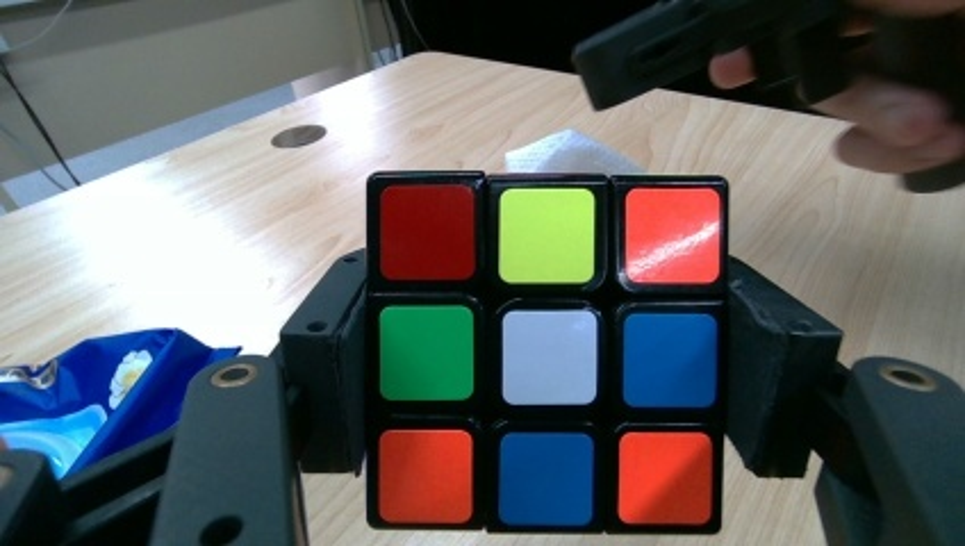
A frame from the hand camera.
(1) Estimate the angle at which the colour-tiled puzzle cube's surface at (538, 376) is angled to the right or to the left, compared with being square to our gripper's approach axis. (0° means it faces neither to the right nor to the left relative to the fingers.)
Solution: left by 2°
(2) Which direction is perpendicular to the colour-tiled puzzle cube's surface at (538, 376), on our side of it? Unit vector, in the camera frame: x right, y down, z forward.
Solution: [-0.03, 0.02, -1.00]
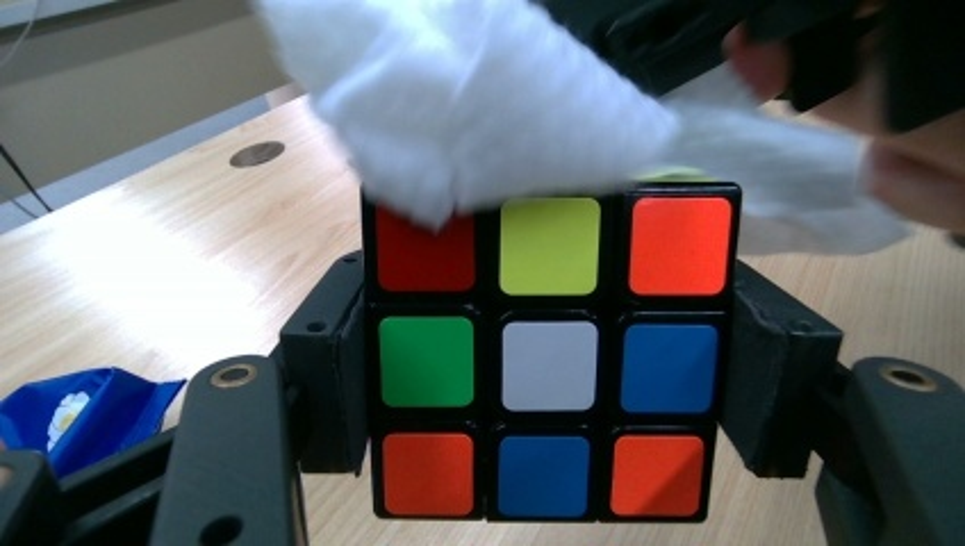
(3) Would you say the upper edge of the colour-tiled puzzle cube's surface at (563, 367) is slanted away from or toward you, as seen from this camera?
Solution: toward
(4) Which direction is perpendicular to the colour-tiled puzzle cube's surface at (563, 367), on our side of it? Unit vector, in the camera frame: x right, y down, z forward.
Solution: [-0.02, 0.13, -0.99]
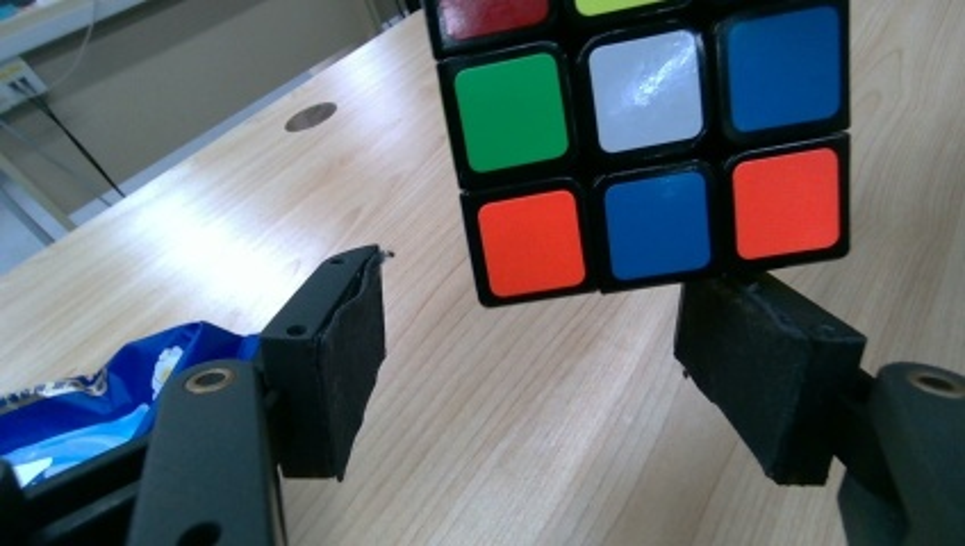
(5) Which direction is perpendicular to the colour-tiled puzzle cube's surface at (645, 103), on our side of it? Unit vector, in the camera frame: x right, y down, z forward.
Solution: [-0.05, 0.35, -0.94]
